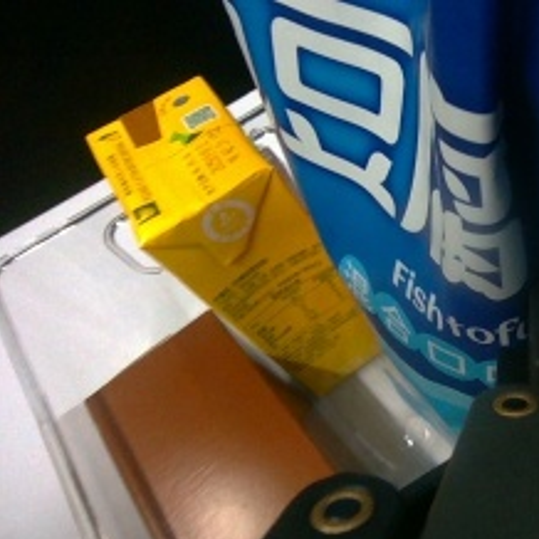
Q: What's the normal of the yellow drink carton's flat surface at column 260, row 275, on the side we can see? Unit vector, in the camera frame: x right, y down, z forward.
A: x=0.33, y=0.59, z=-0.74
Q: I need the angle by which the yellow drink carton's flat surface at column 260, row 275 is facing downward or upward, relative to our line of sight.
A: 39° down
